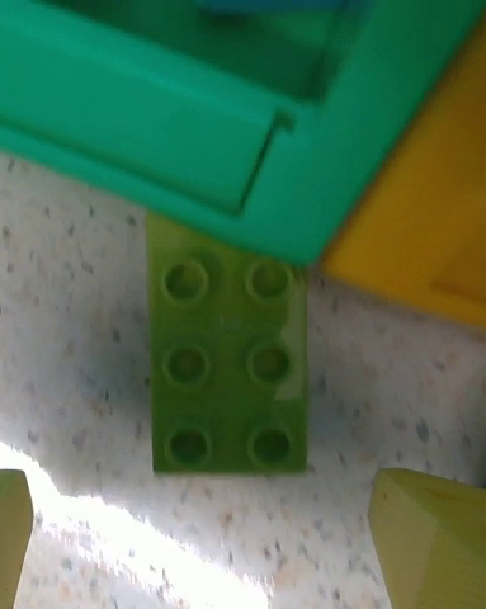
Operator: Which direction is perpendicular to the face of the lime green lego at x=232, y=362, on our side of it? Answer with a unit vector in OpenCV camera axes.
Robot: (0.06, 0.05, -1.00)
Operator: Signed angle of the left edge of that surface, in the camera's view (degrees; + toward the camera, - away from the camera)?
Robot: 2
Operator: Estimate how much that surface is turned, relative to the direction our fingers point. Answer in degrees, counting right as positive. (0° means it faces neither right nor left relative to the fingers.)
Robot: -2
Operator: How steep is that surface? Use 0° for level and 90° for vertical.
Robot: 0°
